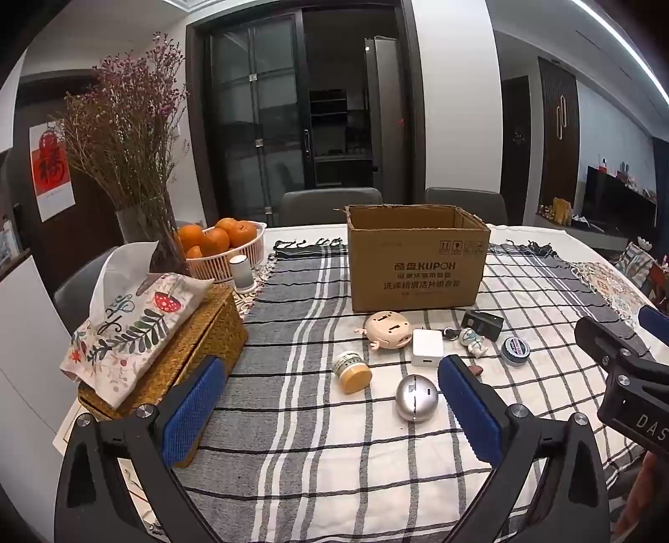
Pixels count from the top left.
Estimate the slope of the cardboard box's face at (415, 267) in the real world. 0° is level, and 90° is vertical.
90 deg.
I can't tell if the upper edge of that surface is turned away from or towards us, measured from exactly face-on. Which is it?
Towards us.
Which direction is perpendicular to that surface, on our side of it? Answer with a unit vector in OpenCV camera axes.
x=-0.02, y=0.49, z=-0.87
